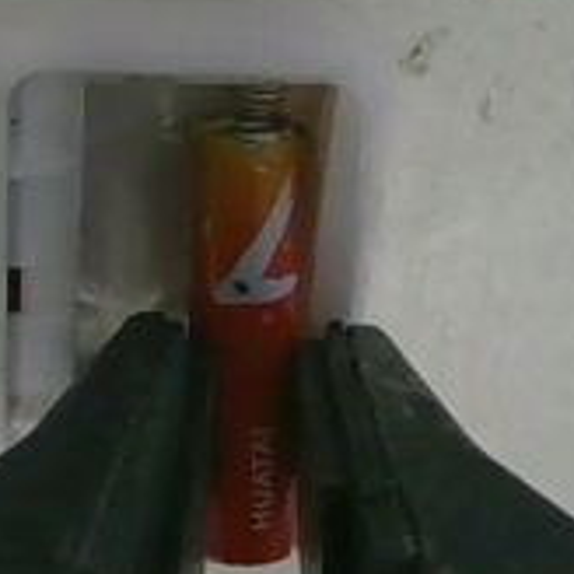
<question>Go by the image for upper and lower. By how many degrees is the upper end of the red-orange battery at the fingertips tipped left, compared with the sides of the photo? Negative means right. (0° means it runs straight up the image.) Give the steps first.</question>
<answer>Ends: upper (253, 85); lower (251, 565)
Result: 0</answer>
